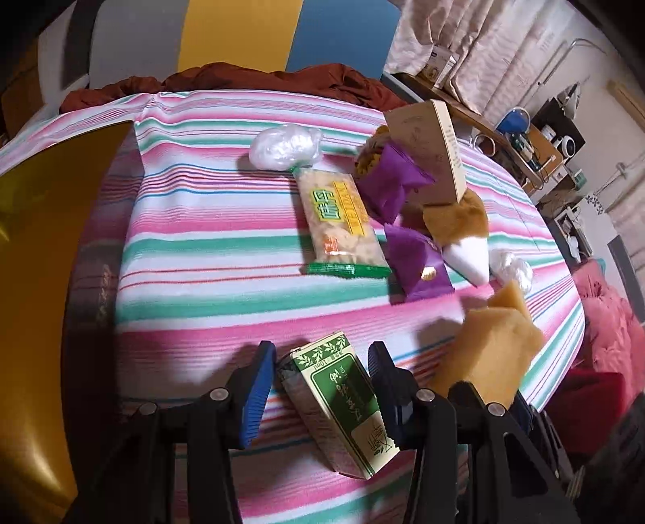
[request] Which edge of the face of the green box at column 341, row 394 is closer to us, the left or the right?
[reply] The left edge
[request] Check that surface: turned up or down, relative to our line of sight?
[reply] Up
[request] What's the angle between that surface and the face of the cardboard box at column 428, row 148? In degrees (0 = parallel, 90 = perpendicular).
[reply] 83 degrees
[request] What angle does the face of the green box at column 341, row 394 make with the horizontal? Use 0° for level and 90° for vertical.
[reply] 10 degrees
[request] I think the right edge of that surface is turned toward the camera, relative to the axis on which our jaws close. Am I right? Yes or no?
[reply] No
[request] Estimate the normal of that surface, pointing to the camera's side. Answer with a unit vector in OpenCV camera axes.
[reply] (0.41, -0.60, -0.69)
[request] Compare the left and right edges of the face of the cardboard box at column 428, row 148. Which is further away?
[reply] The left edge
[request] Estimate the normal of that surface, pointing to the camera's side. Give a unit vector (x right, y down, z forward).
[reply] (-0.60, 0.51, -0.61)
